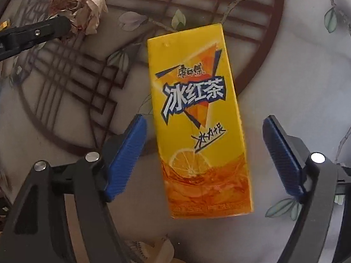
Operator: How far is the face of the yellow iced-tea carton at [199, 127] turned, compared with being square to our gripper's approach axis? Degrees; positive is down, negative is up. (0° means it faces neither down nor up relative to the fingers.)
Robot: -33
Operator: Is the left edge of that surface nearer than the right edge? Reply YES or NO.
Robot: NO
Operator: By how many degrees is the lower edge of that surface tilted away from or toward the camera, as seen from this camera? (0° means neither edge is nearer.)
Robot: 1 degree toward
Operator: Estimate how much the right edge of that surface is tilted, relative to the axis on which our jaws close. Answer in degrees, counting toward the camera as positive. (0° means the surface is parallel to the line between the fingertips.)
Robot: 7
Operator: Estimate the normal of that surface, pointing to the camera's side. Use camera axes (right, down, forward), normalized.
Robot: (-0.26, 0.00, -0.96)
